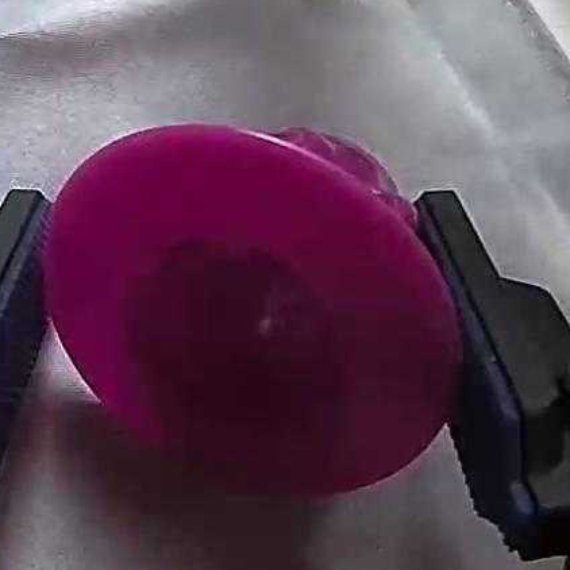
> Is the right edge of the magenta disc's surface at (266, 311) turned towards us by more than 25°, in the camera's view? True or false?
false
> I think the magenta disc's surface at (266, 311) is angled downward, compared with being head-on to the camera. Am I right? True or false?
true
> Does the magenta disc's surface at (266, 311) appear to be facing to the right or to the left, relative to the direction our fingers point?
left
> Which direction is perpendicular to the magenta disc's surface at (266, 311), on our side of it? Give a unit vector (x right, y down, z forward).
(-0.21, 0.49, -0.85)
